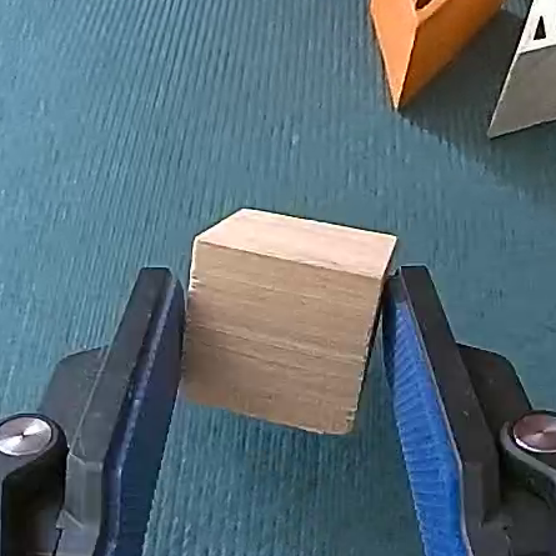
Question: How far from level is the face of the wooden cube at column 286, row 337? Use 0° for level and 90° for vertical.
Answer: 53 degrees

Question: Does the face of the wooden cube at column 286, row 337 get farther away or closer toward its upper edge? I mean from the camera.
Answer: closer

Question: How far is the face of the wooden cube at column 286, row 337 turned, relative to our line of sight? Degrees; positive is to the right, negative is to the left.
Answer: -14

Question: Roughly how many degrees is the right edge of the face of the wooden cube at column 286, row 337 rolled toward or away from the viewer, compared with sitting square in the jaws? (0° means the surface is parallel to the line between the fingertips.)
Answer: 13 degrees toward the viewer

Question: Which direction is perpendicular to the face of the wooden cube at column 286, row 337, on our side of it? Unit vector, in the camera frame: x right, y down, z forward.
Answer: x=-0.23, y=0.35, z=-0.91

